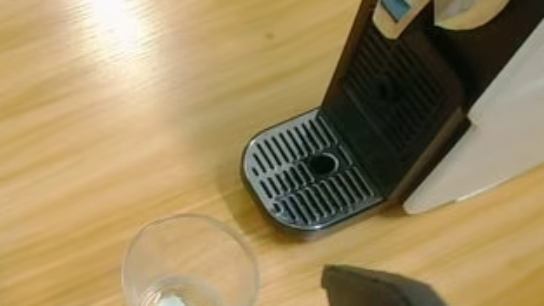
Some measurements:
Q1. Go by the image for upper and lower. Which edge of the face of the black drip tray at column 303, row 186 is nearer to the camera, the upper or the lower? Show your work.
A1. Normal (right, down, forward): [0.20, -0.57, -0.80]
Result: the lower edge

